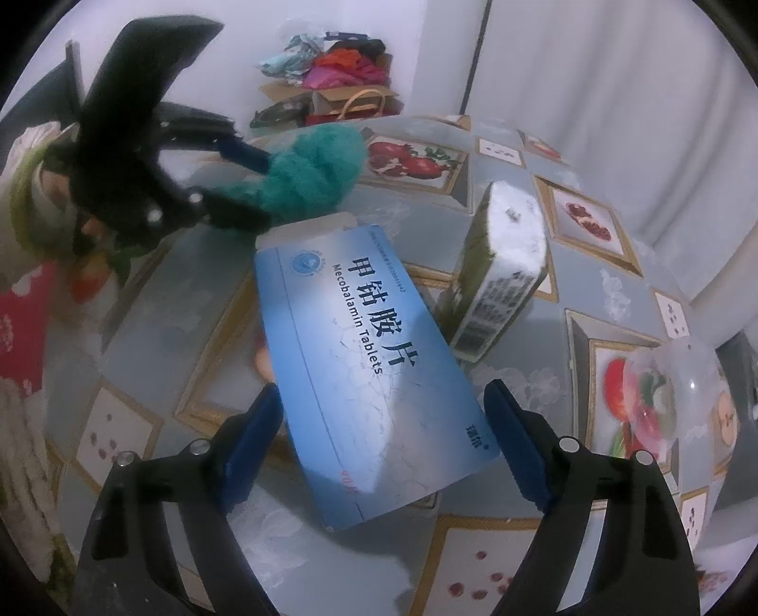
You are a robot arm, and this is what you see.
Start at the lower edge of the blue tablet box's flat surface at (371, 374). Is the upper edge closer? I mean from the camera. no
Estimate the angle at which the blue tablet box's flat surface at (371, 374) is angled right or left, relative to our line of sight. 2° right
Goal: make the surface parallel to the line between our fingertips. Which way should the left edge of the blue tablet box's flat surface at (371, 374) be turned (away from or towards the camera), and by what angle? turn it 5° away from the camera
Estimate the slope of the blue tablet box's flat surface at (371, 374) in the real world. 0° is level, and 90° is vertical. 1°
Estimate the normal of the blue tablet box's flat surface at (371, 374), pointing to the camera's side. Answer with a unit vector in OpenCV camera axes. x=0.06, y=-0.55, z=-0.83
